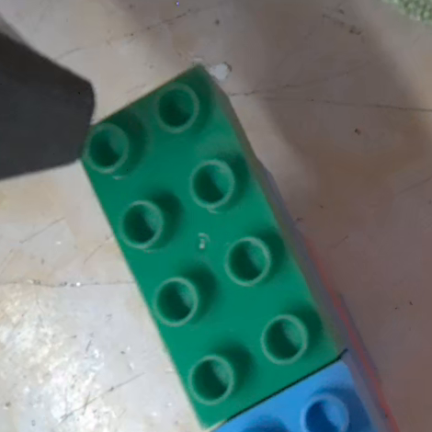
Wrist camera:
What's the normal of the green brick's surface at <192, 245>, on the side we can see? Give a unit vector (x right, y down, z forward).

x=-0.25, y=-0.13, z=-0.96

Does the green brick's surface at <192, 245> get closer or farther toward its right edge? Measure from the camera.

closer

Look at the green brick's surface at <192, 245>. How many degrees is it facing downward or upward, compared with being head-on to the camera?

5° up

